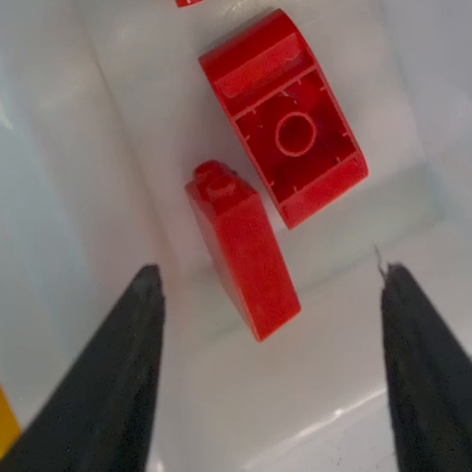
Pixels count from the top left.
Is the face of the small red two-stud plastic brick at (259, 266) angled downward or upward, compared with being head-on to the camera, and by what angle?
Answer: 26 degrees down.
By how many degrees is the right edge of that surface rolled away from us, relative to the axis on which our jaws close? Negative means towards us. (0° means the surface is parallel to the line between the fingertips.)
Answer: 16
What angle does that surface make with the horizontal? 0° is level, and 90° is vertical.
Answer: 7 degrees.
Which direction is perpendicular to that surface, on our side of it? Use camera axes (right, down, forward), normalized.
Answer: [0.23, 0.38, -0.89]
